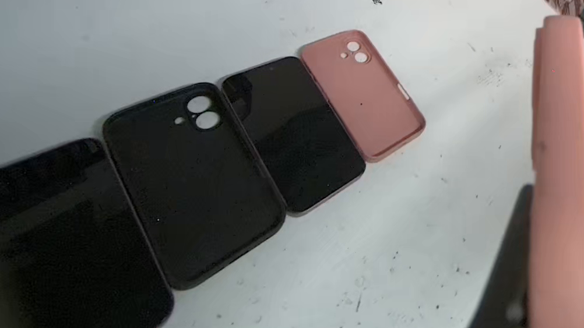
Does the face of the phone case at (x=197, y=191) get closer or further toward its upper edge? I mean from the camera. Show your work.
Normal (right, down, forward): [0.11, -0.47, -0.87]
Result: Further

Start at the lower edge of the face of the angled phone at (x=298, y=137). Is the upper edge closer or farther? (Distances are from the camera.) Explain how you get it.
Normal (right, down, forward): [0.09, -0.43, -0.90]
Result: Farther

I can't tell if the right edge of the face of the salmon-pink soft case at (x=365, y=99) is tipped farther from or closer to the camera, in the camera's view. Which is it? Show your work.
Normal (right, down, forward): [0.09, -0.45, -0.89]
Result: Farther

